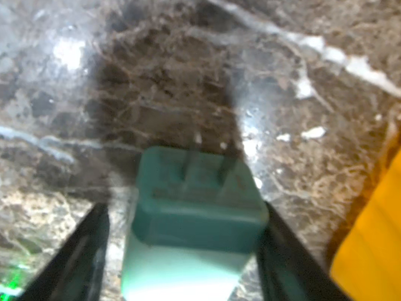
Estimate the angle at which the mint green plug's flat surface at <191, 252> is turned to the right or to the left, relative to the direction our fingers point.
To the right by 3 degrees

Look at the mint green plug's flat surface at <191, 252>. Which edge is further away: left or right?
The right edge

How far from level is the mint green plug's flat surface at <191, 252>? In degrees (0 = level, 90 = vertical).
1 degree

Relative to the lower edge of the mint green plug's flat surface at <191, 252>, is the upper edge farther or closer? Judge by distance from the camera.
Closer

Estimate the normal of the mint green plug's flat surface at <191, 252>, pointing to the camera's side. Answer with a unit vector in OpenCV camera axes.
x=0.13, y=0.63, z=-0.77

